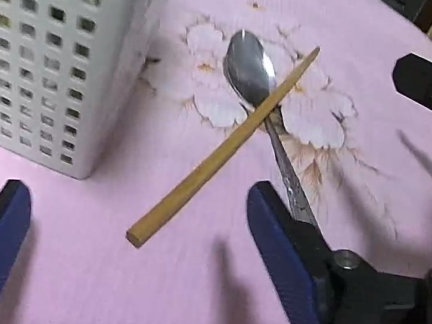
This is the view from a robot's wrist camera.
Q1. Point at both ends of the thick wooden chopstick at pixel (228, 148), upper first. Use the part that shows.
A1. (319, 48) and (129, 241)

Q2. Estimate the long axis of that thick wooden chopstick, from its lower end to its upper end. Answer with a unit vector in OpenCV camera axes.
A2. x=0.53, y=-0.54, z=0.65

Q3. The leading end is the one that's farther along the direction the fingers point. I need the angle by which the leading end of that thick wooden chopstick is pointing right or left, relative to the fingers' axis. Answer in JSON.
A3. {"direction": "right", "degrees": 44}

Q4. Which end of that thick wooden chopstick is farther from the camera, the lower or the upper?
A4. upper

